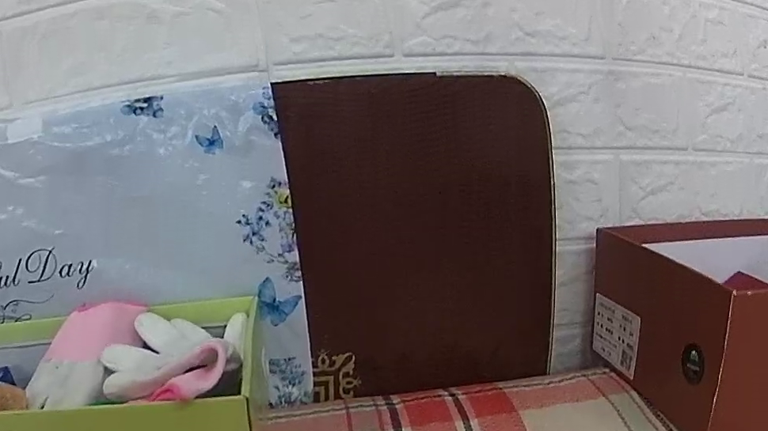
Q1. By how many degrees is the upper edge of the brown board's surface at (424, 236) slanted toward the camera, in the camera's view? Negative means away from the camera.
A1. 10

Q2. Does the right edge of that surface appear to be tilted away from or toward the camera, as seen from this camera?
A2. Away from the camera.

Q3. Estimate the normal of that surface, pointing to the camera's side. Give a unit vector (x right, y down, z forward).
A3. x=0.19, y=0.13, z=-0.97

